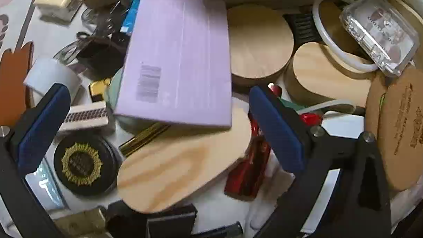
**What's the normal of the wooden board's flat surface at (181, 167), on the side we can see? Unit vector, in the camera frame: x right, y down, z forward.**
x=-0.16, y=-0.26, z=-0.95

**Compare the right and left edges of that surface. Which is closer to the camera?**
The right edge.

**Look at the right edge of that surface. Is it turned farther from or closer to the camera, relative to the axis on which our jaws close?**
Closer to the camera.

